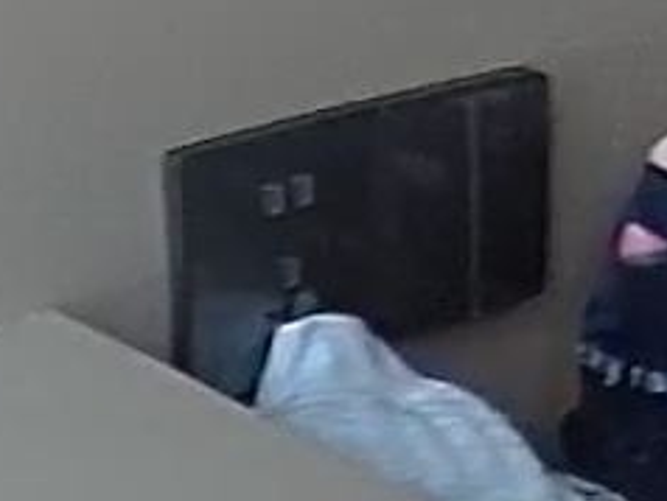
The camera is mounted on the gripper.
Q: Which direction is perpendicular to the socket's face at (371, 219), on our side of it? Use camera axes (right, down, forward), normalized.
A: x=0.69, y=0.26, z=-0.67
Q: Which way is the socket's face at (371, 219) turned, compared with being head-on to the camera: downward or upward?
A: downward
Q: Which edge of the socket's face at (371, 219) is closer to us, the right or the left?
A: the left edge
